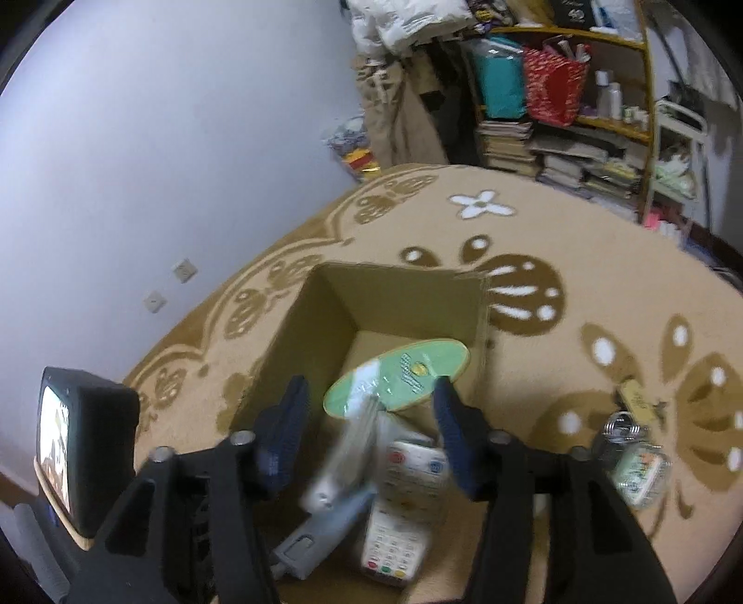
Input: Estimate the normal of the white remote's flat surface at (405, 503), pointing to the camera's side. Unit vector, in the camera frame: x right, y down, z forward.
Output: (-0.43, -0.06, -0.90)
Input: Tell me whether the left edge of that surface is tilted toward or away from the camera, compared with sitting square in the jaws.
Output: away
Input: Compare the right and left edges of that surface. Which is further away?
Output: left
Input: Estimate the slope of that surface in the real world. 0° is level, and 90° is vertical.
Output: 35 deg
